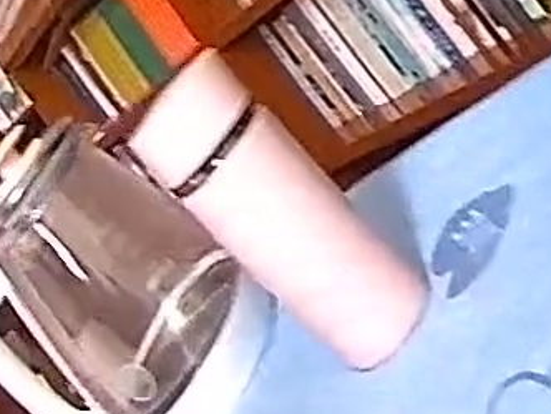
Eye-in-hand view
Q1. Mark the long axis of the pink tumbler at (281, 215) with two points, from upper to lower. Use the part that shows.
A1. (173, 77) and (400, 345)

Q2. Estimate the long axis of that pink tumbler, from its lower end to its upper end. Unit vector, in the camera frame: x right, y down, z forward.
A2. [-0.67, -0.71, -0.22]

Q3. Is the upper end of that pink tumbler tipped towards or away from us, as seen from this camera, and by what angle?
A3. Towards us by 14 deg.

